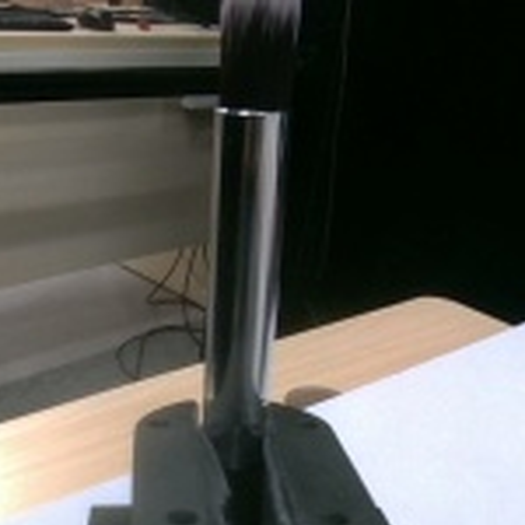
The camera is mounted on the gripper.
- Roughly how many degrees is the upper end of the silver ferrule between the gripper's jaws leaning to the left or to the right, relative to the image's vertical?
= 3° right
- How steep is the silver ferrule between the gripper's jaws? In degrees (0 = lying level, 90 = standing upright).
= 76°
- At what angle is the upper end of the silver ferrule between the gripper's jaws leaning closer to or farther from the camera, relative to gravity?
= 13° farther
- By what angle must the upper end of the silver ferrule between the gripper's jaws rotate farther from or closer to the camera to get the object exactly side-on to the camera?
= turn it 12° farther from the camera
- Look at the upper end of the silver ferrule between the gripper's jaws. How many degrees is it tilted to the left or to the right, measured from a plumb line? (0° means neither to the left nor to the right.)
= 7° left
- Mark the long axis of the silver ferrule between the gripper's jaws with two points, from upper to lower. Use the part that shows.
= column 256, row 110 and column 234, row 467
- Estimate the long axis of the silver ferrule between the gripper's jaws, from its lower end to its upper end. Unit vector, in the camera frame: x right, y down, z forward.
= x=0.05, y=-0.99, z=-0.16
